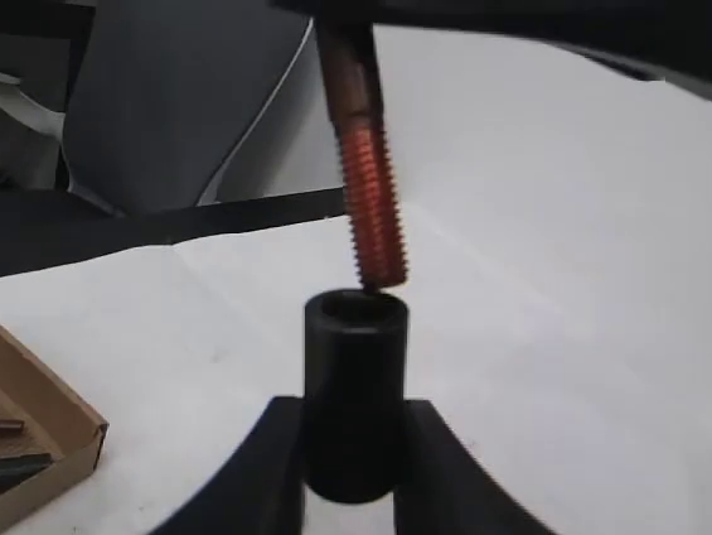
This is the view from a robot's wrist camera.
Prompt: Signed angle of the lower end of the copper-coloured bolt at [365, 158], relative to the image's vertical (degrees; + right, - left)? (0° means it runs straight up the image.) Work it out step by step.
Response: Ends: lower [384, 287]; upper [344, 18]
Result: 8

